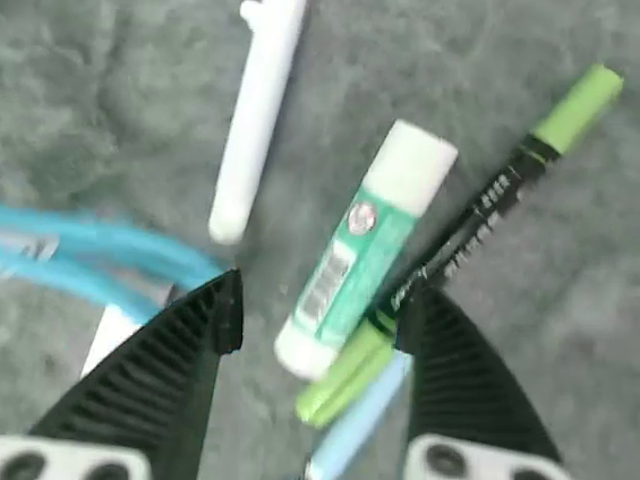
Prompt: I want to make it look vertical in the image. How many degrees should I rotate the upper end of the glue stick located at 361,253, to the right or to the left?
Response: turn it left by 29 degrees

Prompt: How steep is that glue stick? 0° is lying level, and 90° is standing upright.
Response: 1 degree

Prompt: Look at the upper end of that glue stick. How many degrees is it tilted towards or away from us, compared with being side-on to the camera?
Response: towards by 14 degrees

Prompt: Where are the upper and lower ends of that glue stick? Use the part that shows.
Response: 428,132 and 294,374

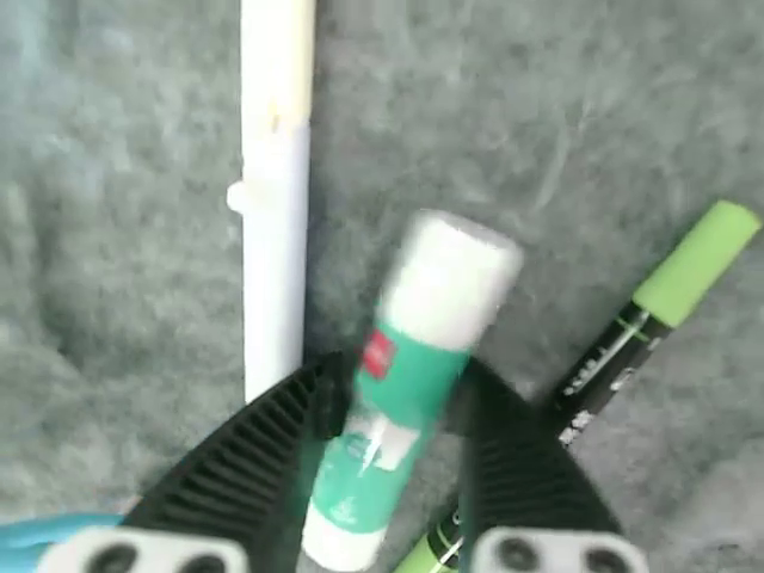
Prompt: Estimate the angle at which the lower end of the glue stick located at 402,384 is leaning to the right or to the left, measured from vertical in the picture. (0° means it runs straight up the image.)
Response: left by 23 degrees

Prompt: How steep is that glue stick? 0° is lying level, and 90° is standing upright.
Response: 0 degrees

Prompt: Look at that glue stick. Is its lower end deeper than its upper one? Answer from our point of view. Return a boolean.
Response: true

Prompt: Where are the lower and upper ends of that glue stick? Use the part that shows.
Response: 326,568 and 470,221

